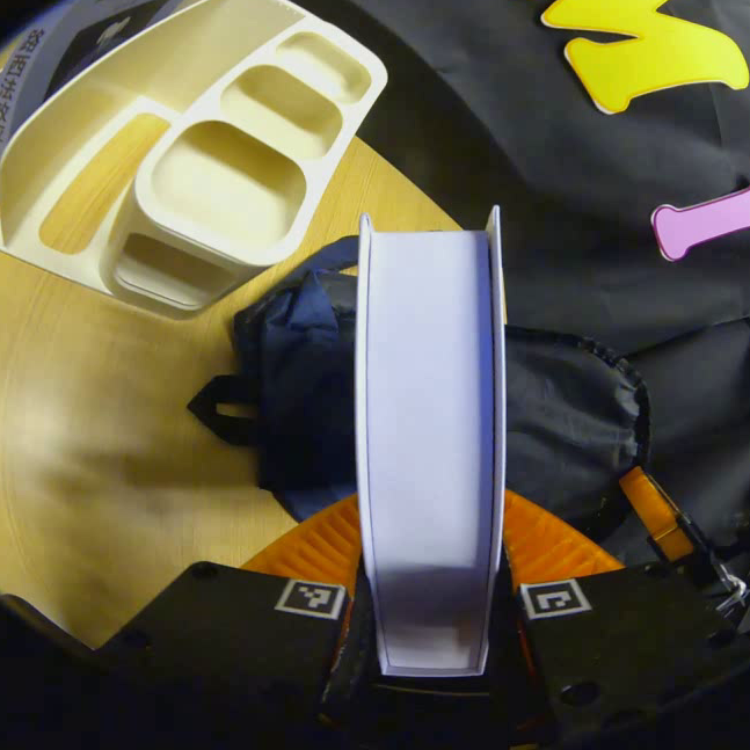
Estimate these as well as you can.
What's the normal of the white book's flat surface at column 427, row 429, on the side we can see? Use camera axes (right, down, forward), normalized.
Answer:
[-0.15, -0.04, -0.99]
